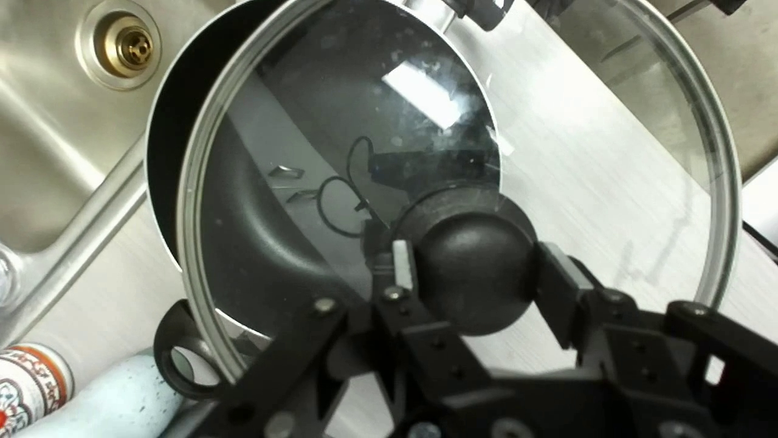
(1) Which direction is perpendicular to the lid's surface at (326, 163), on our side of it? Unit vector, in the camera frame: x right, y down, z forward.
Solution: [-0.03, 0.15, -0.99]
